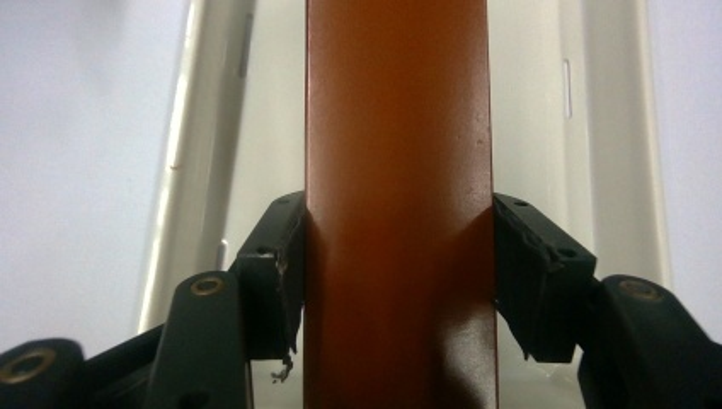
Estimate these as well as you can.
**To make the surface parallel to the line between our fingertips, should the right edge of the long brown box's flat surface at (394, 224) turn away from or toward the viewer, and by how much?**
0°

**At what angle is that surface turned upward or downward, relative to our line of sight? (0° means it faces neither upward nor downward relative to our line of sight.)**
1° upward

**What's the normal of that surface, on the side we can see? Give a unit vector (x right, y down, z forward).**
x=0.01, y=-0.08, z=-1.00

